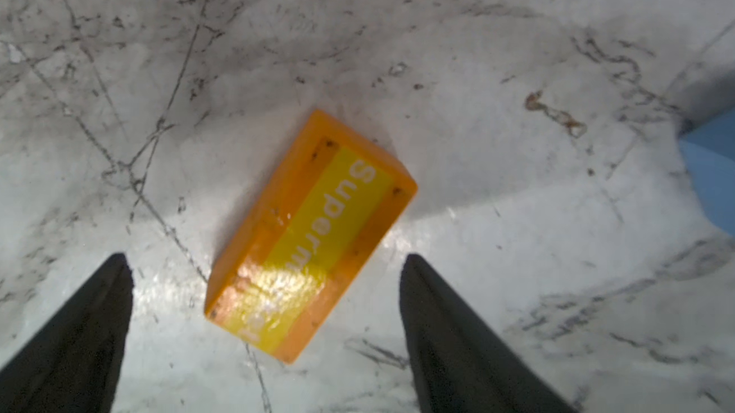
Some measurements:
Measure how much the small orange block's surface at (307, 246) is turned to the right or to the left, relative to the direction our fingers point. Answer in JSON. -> {"direction": "left", "degrees": 2}
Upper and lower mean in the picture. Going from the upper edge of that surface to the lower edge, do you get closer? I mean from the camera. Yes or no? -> no
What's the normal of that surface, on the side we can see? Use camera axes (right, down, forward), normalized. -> [0.21, 0.51, -0.83]
